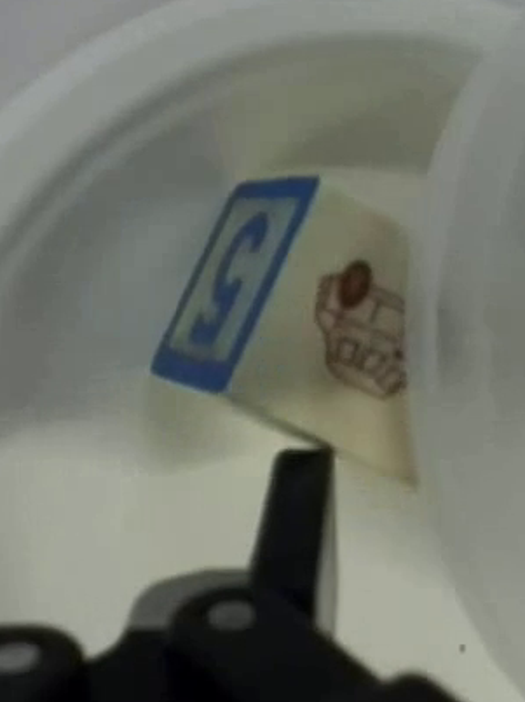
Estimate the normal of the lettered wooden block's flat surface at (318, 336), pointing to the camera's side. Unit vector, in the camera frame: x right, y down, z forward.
x=0.28, y=0.05, z=-0.96
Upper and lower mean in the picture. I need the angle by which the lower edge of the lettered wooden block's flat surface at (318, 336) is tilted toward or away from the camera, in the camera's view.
3° away.
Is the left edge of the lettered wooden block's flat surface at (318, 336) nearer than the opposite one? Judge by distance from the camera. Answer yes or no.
Yes.
